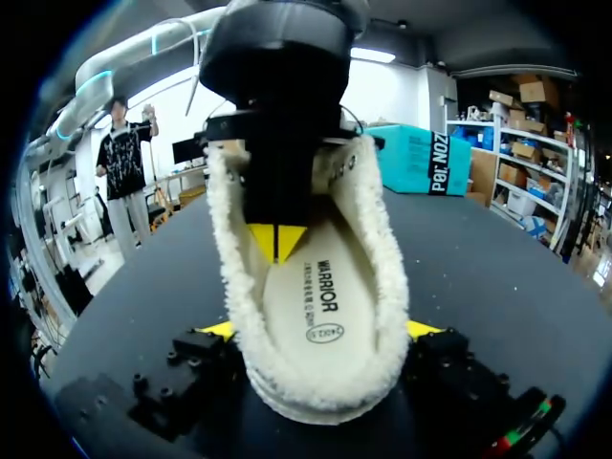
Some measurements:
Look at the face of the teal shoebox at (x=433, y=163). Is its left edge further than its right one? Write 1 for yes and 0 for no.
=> 0
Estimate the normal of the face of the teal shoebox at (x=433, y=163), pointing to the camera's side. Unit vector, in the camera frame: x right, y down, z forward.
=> x=0.08, y=0.42, z=-0.90
